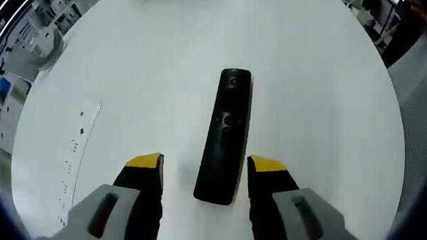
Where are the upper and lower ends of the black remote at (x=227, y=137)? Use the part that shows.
(x=238, y=68) and (x=213, y=203)
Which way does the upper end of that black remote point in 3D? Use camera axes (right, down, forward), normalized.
x=0.20, y=-0.93, z=0.31
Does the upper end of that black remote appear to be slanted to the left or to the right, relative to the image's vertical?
To the right.
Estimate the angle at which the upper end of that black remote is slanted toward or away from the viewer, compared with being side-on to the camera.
Away from the viewer by 16°.
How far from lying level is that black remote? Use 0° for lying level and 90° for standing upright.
0°.
